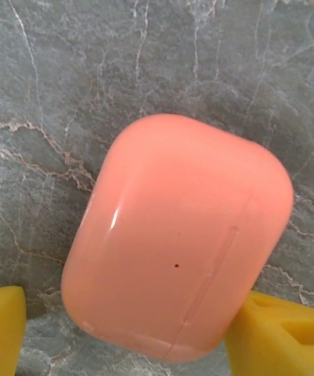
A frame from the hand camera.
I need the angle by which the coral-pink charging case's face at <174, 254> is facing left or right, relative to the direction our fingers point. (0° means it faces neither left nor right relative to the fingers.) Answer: 1° left.
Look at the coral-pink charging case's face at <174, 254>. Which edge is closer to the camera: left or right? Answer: Left.
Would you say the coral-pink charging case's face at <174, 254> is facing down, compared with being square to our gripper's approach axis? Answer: No.
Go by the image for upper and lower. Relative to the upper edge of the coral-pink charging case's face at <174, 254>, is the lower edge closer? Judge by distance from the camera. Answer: No.
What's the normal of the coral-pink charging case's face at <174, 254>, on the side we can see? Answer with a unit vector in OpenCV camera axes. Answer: [0.09, 0.27, -0.96]
